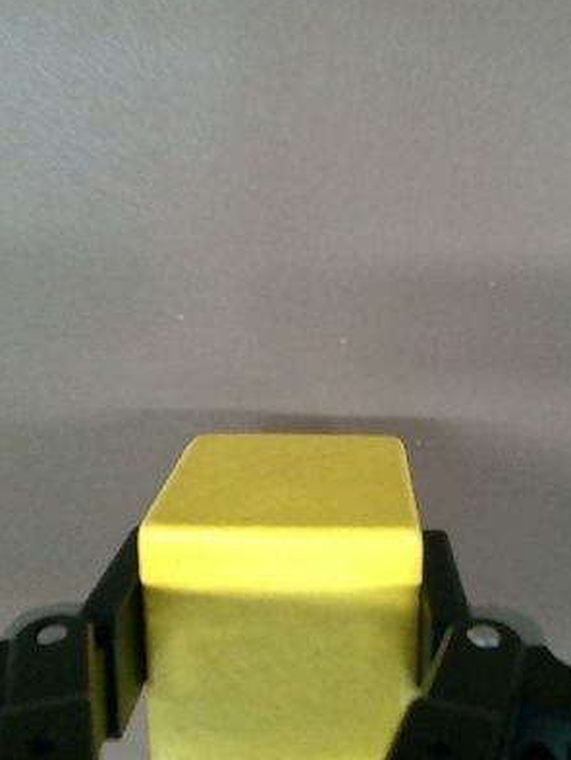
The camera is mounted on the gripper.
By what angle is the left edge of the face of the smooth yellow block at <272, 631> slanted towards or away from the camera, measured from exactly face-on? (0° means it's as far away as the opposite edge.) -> away by 3 degrees
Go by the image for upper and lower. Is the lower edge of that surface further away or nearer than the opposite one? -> further away
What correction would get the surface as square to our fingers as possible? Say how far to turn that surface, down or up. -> 0 degrees
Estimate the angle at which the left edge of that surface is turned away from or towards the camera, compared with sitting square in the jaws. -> towards by 1 degree
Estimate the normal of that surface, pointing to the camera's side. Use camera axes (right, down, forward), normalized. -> (-0.04, 0.22, -0.97)
